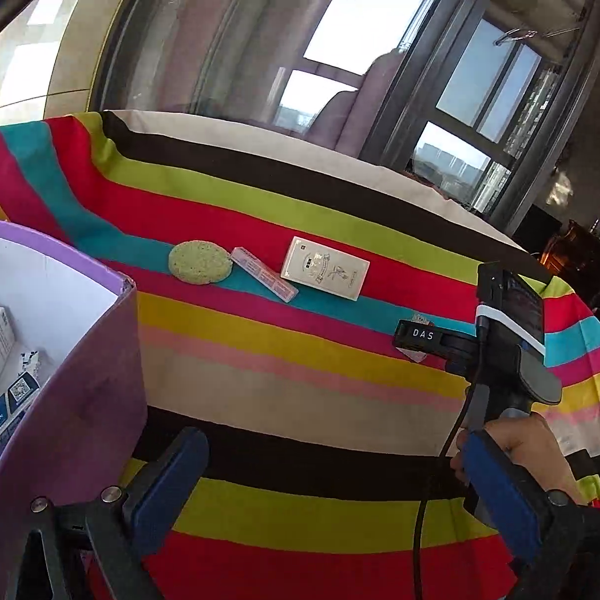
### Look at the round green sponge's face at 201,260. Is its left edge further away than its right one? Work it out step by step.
Normal (right, down, forward): [0.32, -0.73, -0.60]
Result: No

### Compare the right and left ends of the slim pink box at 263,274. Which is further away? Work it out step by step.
Ends: right 293,299; left 232,250
Axis, left to right (right, down, forward): [0.77, 0.63, -0.13]
Result: Left

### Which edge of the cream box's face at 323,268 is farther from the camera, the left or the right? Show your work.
Normal (right, down, forward): [0.14, -0.09, -0.99]
Result: Right

